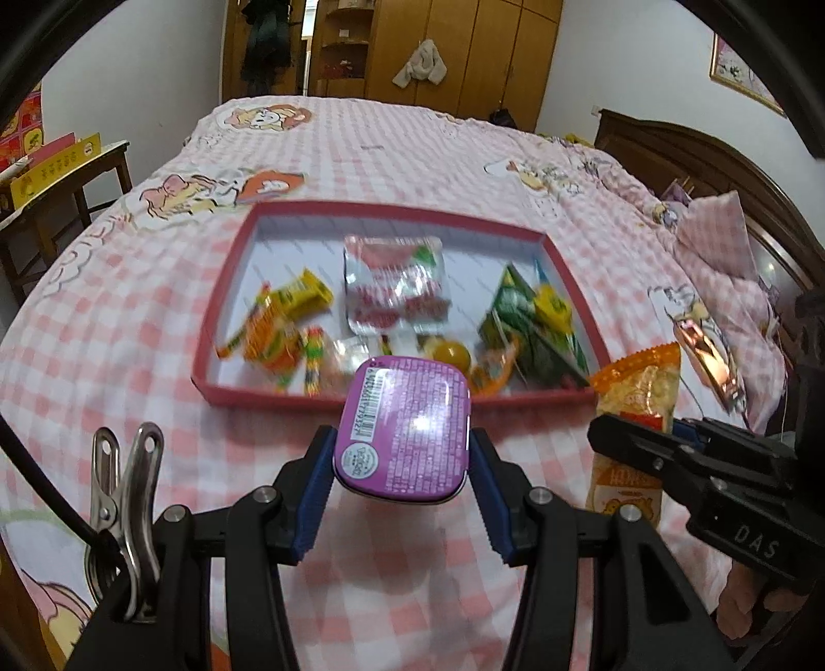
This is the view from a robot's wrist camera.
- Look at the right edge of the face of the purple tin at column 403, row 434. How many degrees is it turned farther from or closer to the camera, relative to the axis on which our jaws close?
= 0 deg
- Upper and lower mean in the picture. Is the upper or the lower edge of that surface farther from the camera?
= upper
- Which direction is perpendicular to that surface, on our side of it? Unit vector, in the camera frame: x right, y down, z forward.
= (0.05, -0.68, -0.73)
